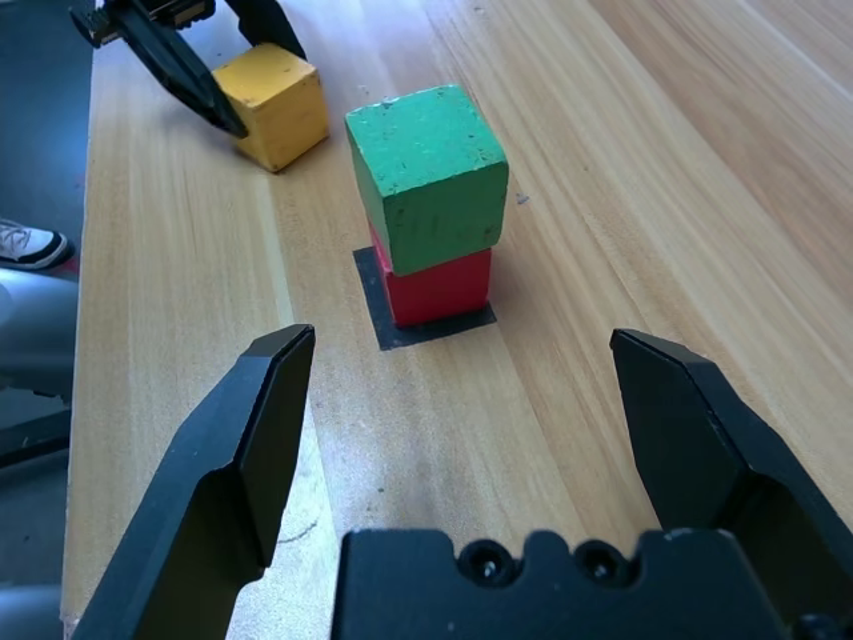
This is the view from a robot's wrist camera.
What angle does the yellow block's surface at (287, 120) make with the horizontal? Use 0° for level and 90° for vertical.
89°
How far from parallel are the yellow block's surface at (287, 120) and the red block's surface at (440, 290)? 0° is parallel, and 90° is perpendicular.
33°
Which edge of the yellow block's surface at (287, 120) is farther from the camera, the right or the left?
right
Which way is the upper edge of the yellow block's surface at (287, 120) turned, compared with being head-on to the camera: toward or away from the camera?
toward
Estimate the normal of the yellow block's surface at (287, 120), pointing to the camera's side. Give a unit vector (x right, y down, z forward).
(0.73, 0.55, -0.39)
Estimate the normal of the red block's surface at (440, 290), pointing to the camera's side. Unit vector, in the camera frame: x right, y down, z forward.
(0.24, 0.83, -0.50)
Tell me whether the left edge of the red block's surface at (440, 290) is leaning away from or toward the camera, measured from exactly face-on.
toward
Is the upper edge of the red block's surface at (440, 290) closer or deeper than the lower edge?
closer
